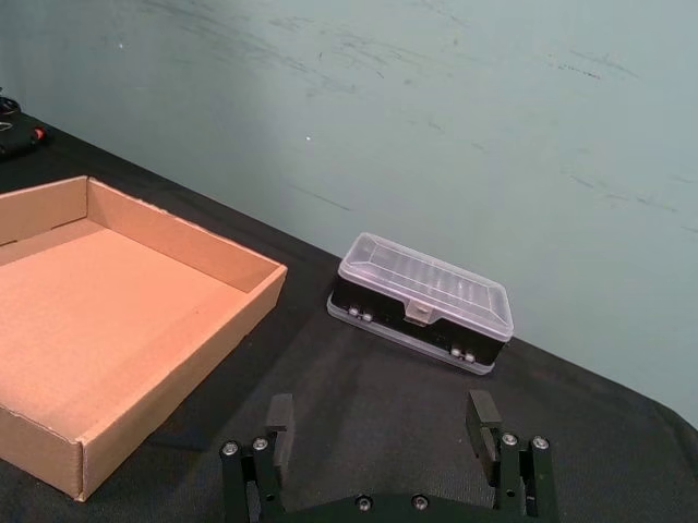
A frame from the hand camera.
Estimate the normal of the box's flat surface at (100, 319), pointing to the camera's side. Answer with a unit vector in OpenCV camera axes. [0.31, -0.84, -0.44]
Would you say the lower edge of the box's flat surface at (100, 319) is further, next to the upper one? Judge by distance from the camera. no
